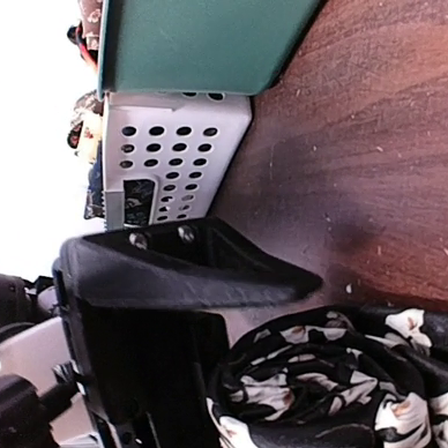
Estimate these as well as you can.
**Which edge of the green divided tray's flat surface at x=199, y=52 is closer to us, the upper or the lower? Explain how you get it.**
Normal (right, down, forward): (0.17, 0.91, -0.38)
Result: the upper edge

